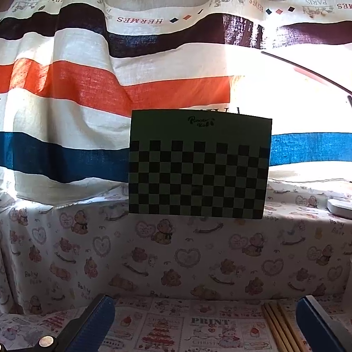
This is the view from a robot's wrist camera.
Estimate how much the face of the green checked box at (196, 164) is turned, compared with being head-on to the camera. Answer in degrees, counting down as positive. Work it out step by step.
Normal (right, down, forward): x=-0.09, y=0.10, z=-0.99
Result: 2
